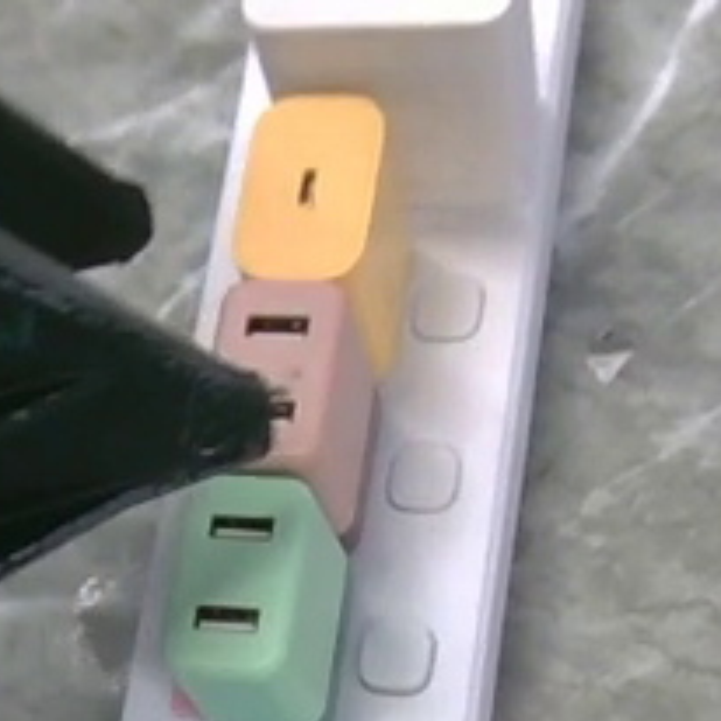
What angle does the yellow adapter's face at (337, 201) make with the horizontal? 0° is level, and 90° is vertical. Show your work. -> Normal (right, down, forward): [-0.19, -0.53, -0.83]
Up: [-0.18, -0.52, -0.84]
Result: 1 deg
